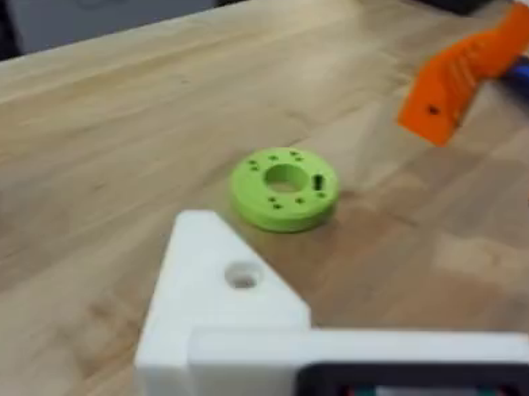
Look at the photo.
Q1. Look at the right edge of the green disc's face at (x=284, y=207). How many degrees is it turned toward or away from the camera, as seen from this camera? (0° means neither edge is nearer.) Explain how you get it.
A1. Normal (right, down, forward): [0.01, -0.72, -0.69]
Result: 3° away

